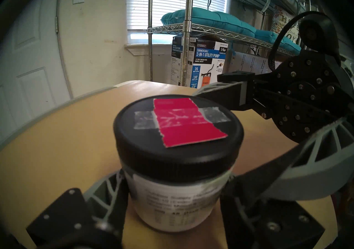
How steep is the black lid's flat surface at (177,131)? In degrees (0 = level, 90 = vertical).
7°
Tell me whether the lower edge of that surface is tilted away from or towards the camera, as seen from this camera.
towards
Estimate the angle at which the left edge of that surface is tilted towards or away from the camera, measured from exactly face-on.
towards by 6°
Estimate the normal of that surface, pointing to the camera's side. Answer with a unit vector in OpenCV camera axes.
x=0.06, y=-0.79, z=-0.61
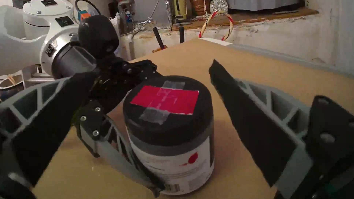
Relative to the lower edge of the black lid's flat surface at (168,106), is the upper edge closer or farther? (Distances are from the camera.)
farther
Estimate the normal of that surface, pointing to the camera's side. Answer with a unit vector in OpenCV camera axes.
x=-0.11, y=-0.76, z=-0.64
